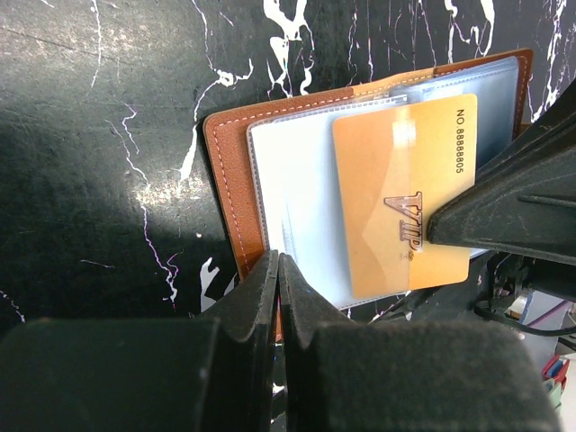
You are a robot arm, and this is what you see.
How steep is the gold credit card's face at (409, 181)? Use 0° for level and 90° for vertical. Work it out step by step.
Normal (right, down, forward): [-0.02, 0.38, -0.93]
Up: [0.63, 0.20, -0.75]
Result: 41 degrees.
